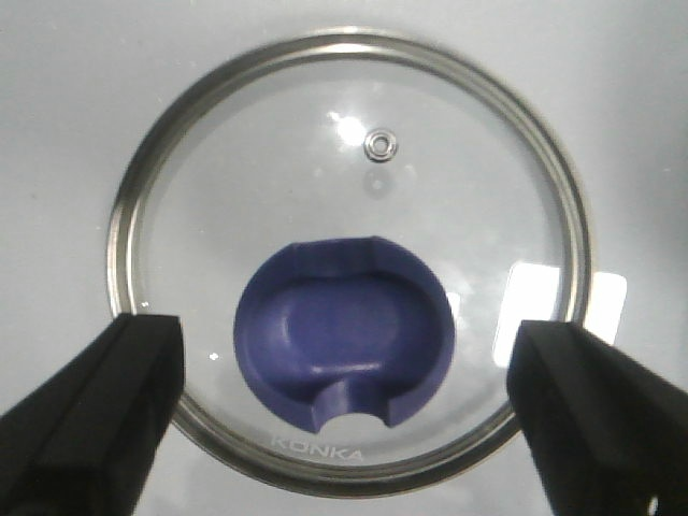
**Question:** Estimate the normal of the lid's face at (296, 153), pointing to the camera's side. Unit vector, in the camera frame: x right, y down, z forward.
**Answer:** (-0.03, 0.30, -0.95)

